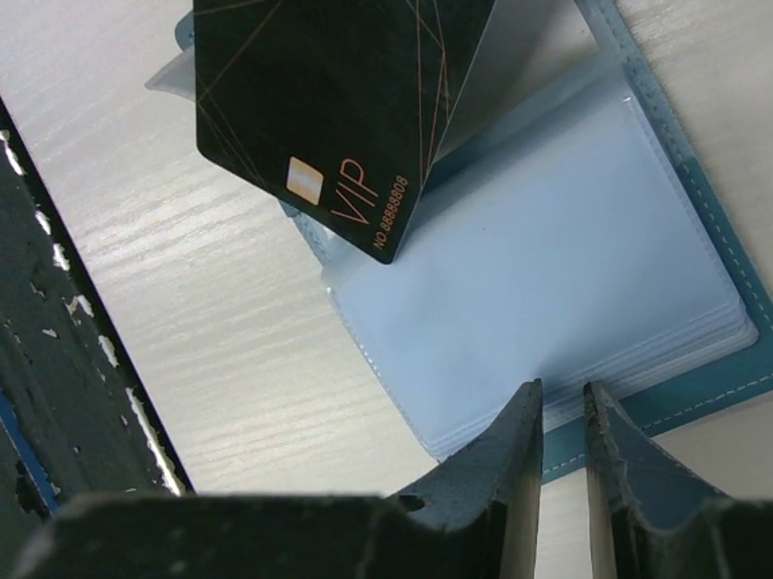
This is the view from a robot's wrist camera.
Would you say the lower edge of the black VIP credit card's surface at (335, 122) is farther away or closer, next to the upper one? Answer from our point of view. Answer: farther away
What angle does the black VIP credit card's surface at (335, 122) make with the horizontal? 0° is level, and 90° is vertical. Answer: 31°
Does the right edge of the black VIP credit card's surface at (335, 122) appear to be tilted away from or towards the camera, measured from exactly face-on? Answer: towards the camera
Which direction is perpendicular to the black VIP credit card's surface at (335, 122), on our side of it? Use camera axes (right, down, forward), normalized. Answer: (-0.18, 0.59, -0.79)
